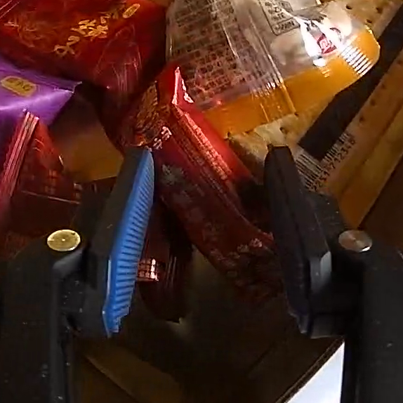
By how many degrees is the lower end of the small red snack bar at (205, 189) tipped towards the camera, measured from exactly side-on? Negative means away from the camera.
1

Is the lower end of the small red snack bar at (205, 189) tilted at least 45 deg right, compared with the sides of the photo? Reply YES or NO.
NO

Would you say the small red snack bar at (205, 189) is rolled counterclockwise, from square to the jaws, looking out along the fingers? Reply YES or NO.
YES

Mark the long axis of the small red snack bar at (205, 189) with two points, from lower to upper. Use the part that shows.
(267, 299) and (146, 77)

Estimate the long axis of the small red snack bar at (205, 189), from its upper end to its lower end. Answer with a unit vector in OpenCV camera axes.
x=0.47, y=0.88, z=0.00

